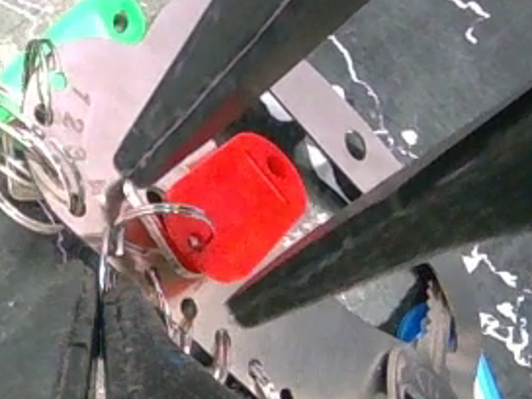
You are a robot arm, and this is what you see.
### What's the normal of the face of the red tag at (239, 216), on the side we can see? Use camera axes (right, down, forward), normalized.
(0.46, -0.09, -0.89)

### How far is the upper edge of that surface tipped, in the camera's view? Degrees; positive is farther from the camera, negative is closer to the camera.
4

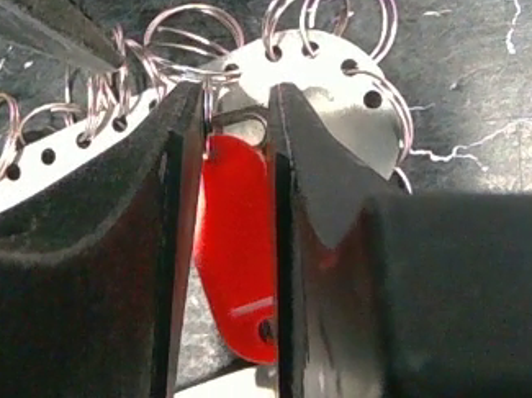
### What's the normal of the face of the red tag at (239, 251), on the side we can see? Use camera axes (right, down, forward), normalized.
(-0.25, 0.07, -0.97)

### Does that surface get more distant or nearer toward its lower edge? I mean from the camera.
More distant.

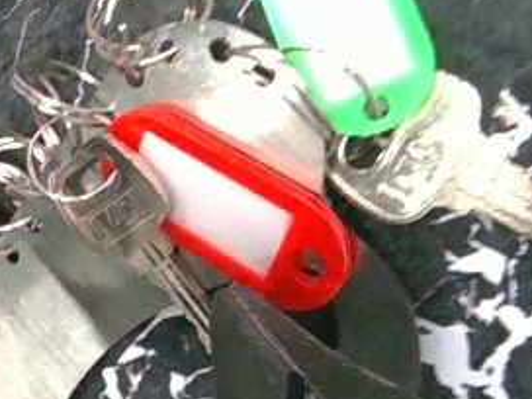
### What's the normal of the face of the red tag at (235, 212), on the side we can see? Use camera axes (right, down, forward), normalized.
(-0.45, 0.27, -0.85)

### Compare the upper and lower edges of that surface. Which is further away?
Lower.

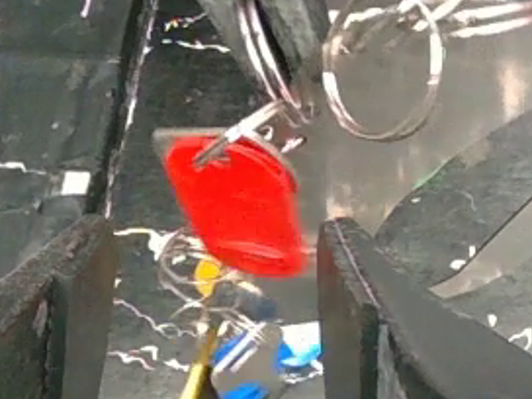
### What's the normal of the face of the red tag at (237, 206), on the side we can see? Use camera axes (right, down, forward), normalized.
(-0.31, 0.66, -0.68)

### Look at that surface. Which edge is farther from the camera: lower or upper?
Lower.

